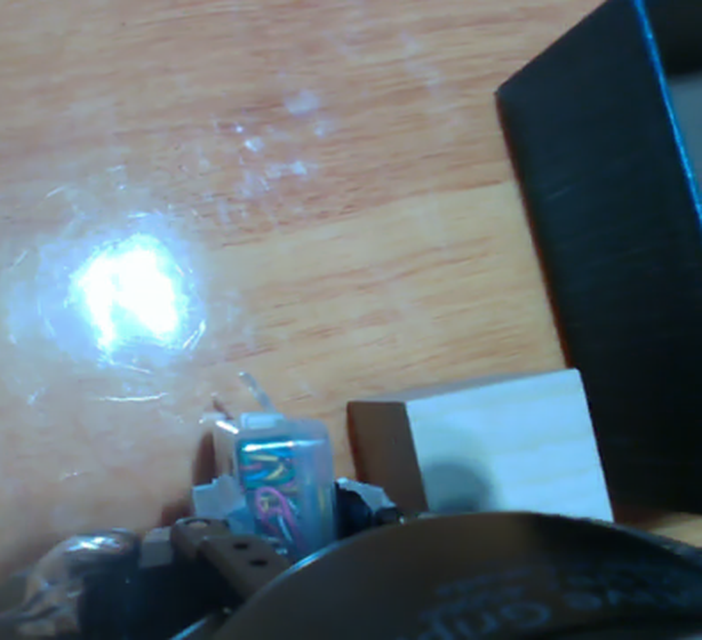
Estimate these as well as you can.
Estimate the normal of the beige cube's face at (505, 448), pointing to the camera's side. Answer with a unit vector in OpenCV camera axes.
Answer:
(0.30, -0.10, -0.95)
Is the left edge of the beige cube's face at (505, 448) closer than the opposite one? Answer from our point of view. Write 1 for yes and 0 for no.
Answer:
1
